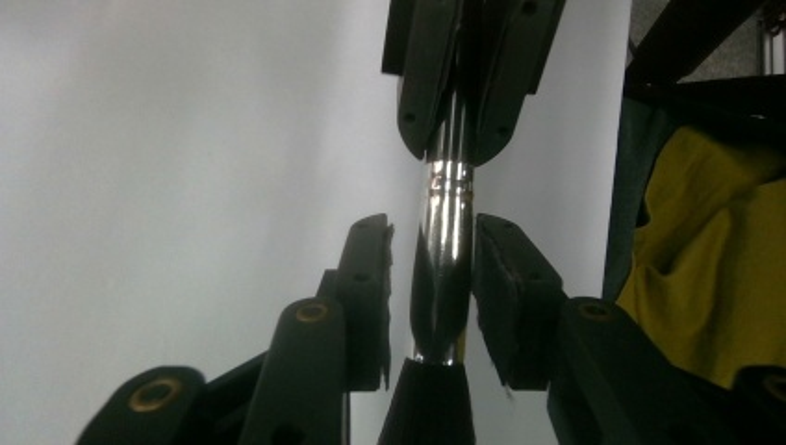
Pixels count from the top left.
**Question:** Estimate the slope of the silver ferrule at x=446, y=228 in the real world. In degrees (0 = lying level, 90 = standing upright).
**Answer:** 9 degrees.

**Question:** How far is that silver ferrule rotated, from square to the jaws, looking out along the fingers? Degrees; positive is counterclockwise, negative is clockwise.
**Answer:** -5

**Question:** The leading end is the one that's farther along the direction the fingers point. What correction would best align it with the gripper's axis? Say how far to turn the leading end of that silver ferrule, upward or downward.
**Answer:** Turn it downward by 68 degrees.

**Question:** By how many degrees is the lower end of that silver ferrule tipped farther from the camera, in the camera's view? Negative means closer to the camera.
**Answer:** -4

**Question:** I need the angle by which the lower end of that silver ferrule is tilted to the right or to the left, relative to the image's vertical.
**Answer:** To the left by 4 degrees.

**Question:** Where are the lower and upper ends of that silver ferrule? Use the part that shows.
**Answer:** x=437, y=363 and x=455, y=93

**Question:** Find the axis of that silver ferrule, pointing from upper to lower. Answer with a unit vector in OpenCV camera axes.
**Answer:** x=-0.08, y=0.99, z=-0.07

